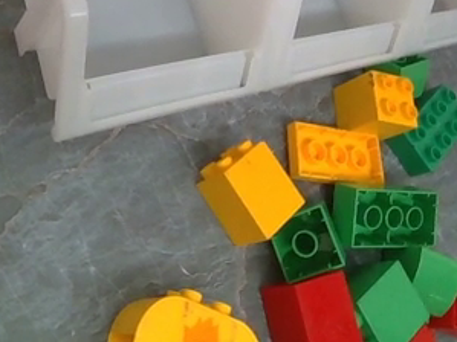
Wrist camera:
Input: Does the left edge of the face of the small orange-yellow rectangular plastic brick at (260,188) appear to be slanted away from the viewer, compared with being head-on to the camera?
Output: Nope.
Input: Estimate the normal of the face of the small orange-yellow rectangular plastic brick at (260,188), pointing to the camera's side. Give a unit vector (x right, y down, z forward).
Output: (0.48, -0.21, -0.85)
